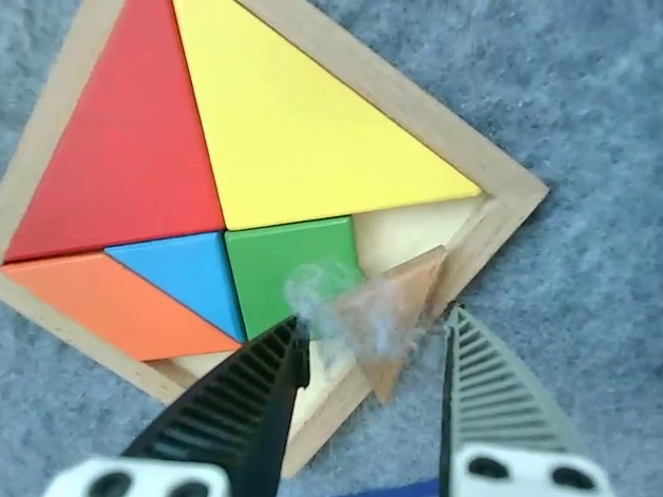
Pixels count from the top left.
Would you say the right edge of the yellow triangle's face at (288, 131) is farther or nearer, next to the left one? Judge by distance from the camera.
Nearer.
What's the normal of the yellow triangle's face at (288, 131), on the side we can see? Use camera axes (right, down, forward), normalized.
[-0.10, 0.28, -0.95]
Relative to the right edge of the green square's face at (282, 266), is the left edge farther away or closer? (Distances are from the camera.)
Farther away.
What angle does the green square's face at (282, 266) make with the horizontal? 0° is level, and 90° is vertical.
1°.
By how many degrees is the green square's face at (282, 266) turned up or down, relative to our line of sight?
20° down.
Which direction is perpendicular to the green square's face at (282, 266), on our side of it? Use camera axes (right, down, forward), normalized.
[-0.11, 0.30, -0.95]
